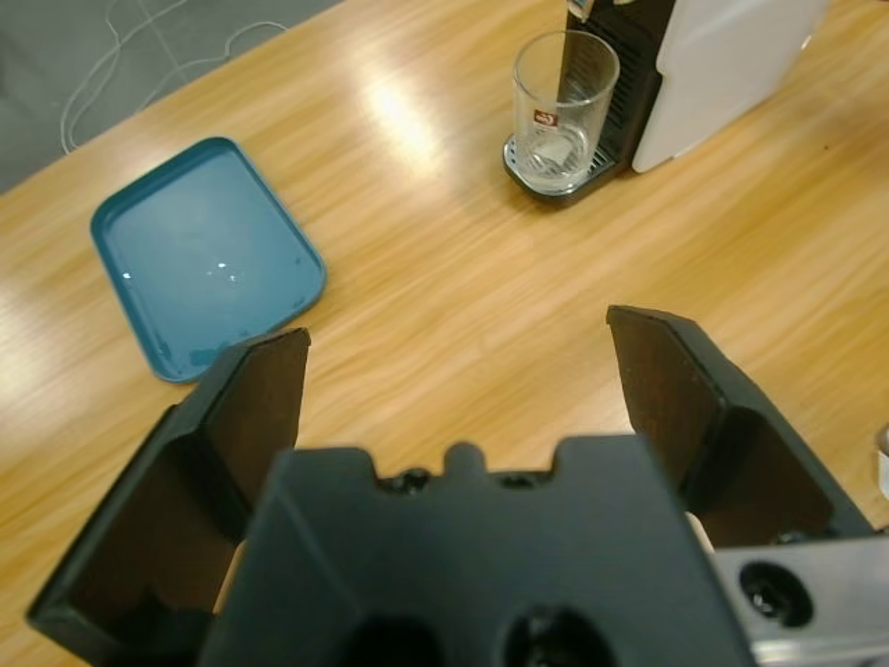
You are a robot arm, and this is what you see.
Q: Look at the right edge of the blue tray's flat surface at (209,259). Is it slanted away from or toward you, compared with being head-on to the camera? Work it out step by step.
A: Normal (right, down, forward): (-0.11, -0.37, -0.92)
Result: toward me
